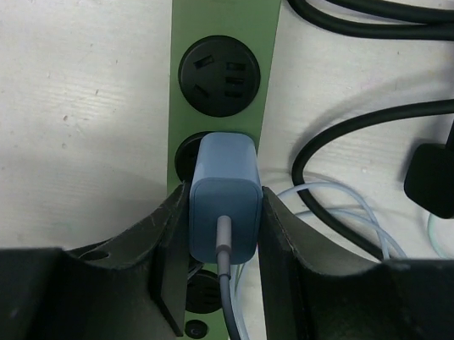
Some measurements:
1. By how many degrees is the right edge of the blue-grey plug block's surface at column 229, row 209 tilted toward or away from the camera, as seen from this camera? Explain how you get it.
Normal (right, down, forward): x=-0.04, y=0.37, z=-0.93
Result: Toward by 3°
